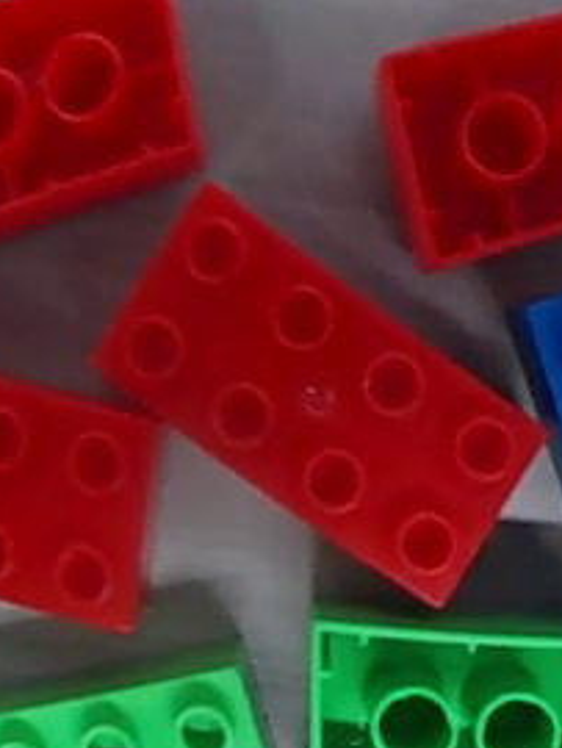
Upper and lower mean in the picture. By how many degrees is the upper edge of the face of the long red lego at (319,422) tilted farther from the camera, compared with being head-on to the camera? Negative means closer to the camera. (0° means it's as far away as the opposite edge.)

-2

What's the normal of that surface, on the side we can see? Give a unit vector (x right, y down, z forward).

x=-0.02, y=-0.01, z=-1.00

